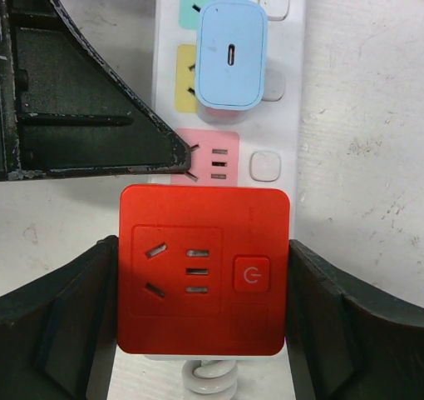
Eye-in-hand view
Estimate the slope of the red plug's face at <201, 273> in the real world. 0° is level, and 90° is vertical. 10 degrees
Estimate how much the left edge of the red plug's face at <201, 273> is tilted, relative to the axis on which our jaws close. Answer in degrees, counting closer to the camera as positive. 0
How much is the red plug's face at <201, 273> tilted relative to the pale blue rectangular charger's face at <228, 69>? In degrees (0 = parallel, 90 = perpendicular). 4 degrees
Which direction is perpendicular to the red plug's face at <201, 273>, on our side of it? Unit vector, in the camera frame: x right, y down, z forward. [0.01, 0.00, -1.00]
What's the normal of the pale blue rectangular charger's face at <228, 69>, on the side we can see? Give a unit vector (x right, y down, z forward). [-0.04, 0.04, -1.00]
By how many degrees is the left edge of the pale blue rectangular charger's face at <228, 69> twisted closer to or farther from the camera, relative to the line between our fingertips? farther by 3 degrees
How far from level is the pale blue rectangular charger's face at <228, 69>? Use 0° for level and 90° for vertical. 8 degrees
